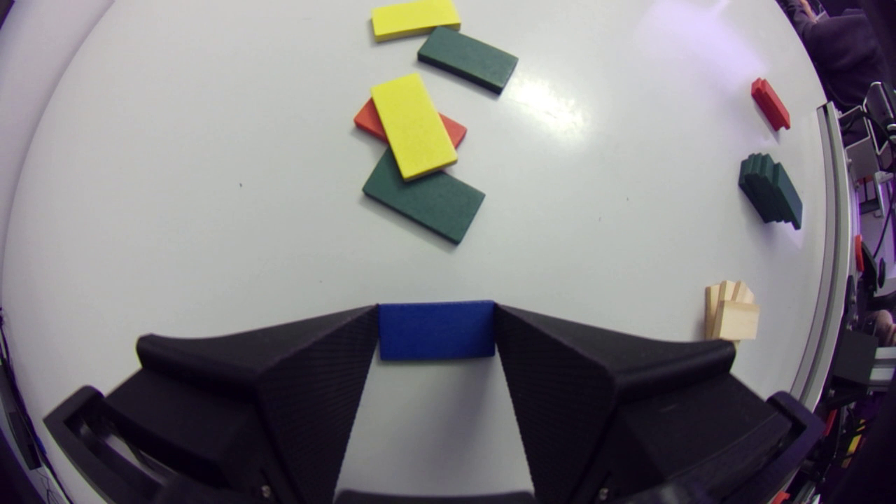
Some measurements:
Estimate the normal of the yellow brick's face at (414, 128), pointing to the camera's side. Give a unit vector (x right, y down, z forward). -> (0.05, -0.06, -1.00)
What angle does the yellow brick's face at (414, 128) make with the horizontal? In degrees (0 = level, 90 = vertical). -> 1°
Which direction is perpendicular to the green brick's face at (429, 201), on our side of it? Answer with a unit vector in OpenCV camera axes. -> (0.07, -0.06, -1.00)
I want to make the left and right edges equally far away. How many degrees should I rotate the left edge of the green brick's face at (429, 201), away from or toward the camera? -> turn it away from the camera by 1°
